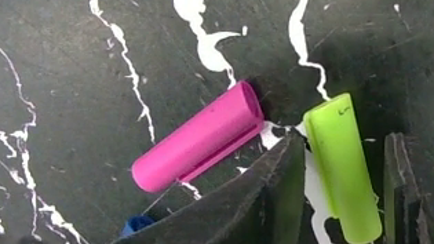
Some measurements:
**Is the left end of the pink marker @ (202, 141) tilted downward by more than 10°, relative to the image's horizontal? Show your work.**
Ends: left (137, 184); right (261, 102)
Result: yes

